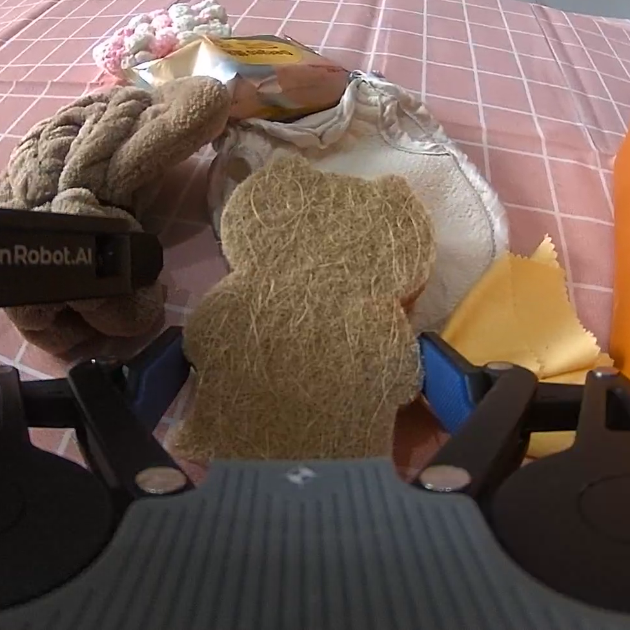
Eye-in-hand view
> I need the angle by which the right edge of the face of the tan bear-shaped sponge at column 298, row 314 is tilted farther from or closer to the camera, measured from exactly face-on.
0 deg
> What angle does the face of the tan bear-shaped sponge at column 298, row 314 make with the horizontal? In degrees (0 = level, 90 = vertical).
4 deg
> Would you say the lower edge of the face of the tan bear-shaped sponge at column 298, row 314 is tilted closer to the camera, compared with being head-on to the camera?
Yes
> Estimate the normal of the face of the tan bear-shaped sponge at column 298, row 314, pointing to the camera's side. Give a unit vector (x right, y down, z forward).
[0.02, -0.46, -0.89]
